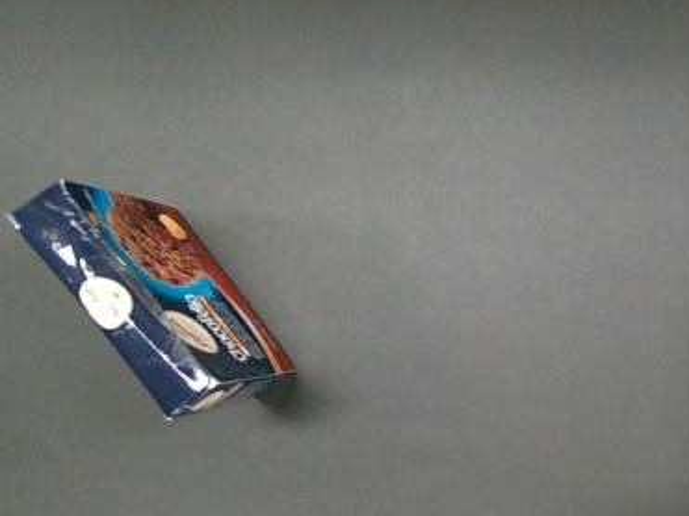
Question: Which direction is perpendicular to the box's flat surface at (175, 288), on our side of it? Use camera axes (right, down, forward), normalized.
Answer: (0.77, -0.59, -0.26)

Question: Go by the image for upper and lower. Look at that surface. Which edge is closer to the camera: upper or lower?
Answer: lower

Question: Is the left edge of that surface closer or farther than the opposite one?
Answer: closer

